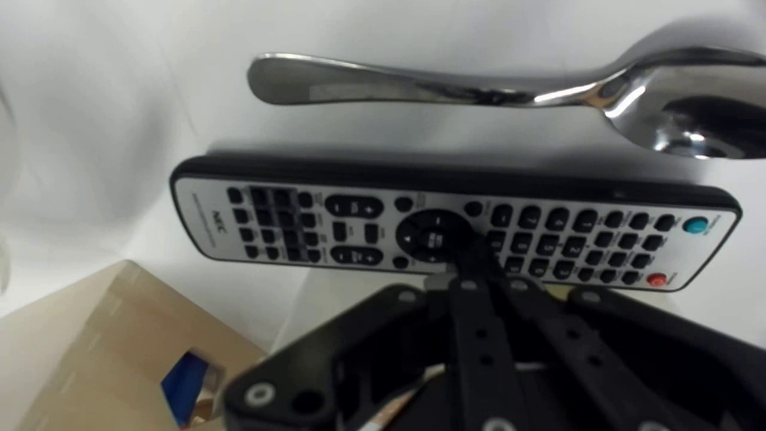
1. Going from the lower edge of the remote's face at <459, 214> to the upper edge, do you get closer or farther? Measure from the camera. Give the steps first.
Normal (right, down, forward): x=-0.08, y=0.67, z=-0.74
Result: Closer
